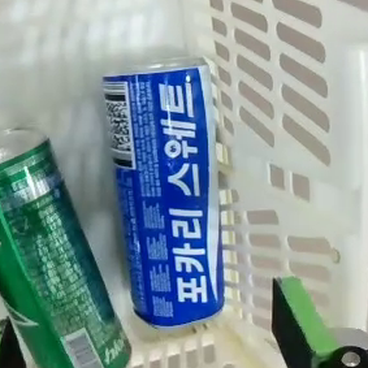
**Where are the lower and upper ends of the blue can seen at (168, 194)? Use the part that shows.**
(186, 325) and (147, 63)

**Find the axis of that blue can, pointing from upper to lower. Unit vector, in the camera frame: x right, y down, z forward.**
[0.13, 0.95, 0.27]

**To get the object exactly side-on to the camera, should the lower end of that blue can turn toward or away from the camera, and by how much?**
turn it 18° toward the camera

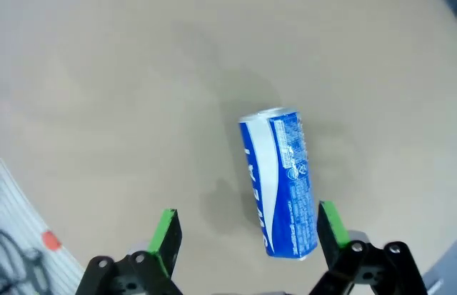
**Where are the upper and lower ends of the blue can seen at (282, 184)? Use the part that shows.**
(269, 109) and (292, 260)

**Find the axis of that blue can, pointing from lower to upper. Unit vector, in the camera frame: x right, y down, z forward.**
[-0.19, -0.97, -0.14]

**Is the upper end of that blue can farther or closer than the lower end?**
closer

